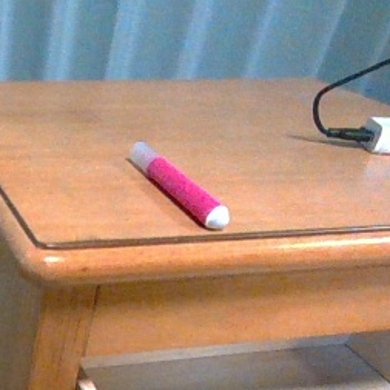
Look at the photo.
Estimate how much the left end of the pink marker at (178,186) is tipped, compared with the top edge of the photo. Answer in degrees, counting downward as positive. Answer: -39
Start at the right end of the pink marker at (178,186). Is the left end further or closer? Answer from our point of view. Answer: further
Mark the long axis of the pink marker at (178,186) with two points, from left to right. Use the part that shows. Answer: (132,148) and (226,225)
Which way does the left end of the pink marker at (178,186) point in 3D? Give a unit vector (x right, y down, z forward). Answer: (-0.51, -0.45, 0.73)
